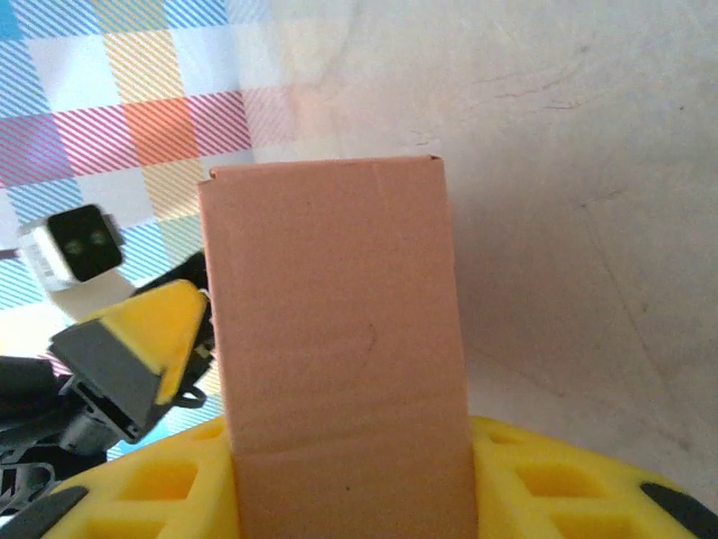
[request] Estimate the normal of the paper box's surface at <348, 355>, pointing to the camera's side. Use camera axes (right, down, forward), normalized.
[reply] (0.15, 0.03, -0.99)
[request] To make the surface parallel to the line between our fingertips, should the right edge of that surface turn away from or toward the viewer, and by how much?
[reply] Turn it 9° toward the viewer.
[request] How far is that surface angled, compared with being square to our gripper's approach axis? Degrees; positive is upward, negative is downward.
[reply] 24
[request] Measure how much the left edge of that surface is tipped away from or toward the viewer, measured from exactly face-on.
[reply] 8° toward.
